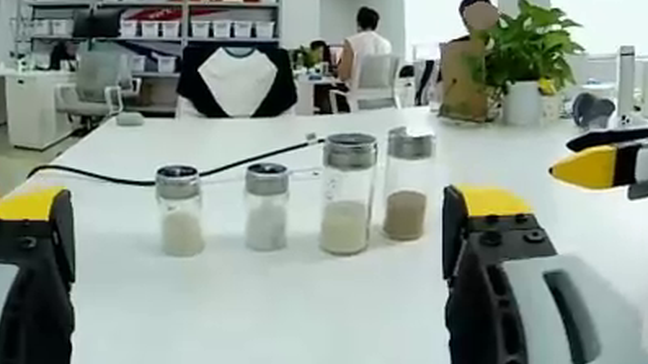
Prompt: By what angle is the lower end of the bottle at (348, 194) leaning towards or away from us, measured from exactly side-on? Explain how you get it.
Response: Ends: lower (344, 254); upper (350, 134)
Axis, upper to lower (right, down, forward): (-0.01, 0.93, 0.37)
Result: 24° away from us

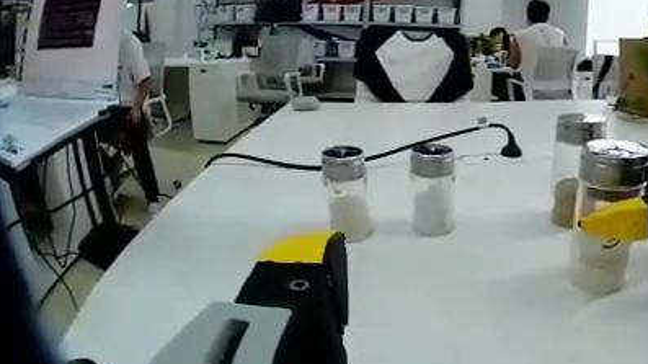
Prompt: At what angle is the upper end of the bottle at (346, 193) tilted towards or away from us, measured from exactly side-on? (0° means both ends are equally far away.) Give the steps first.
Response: Ends: upper (341, 145); lower (353, 240)
Axis, lower to upper (right, down, forward): (-0.09, -0.94, -0.34)
Result: 22° towards us

